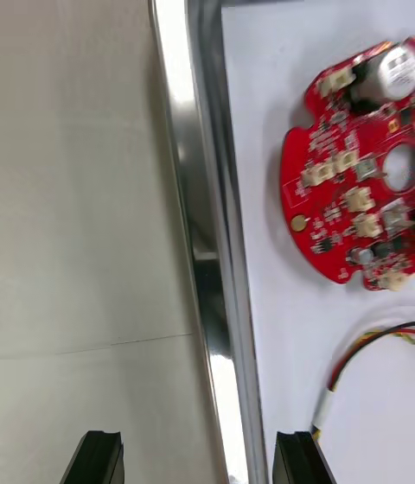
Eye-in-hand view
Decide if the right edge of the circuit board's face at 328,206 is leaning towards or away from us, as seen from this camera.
away

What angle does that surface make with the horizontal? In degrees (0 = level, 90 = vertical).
3 degrees

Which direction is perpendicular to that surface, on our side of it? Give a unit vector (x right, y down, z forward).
(0.09, 0.16, -0.98)

